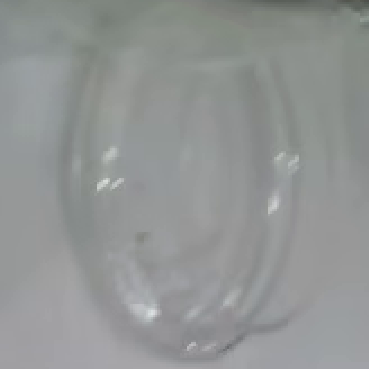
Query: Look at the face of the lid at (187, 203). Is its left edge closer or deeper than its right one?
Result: closer
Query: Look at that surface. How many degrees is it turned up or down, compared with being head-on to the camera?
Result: down by 4 deg
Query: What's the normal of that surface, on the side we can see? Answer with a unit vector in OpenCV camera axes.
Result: x=0.82, y=0.03, z=-0.57
